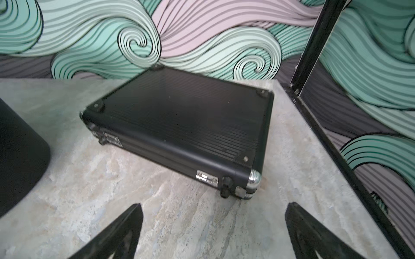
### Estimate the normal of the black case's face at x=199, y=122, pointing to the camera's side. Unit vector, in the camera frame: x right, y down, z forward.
[0.04, -0.70, -0.71]

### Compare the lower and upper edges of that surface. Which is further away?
upper

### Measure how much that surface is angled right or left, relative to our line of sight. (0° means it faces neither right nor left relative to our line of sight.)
0°

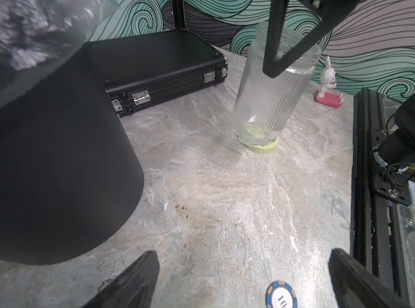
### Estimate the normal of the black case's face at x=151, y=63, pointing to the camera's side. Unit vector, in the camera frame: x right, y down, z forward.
[-0.04, -0.62, -0.78]

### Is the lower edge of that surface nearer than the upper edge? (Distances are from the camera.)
yes

